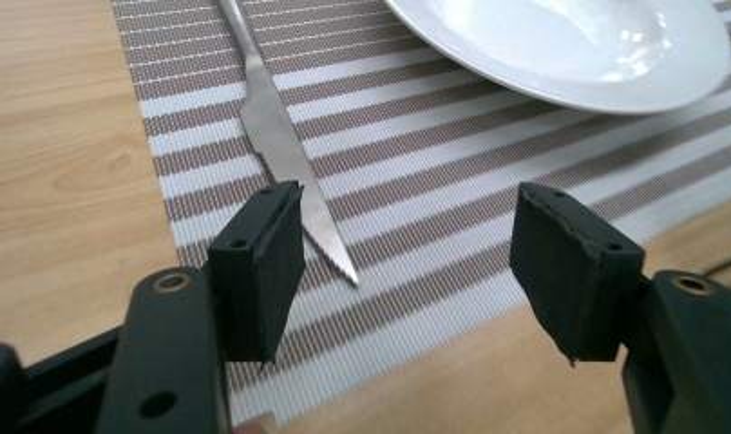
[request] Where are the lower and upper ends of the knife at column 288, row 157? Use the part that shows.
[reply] column 346, row 291 and column 221, row 0
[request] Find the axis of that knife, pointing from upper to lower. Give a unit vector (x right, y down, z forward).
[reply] [0.40, 0.81, -0.43]
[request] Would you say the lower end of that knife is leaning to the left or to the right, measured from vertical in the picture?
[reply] To the right
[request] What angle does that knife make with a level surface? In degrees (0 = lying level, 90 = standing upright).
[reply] 0°
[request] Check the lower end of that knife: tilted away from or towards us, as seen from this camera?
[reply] Towards us
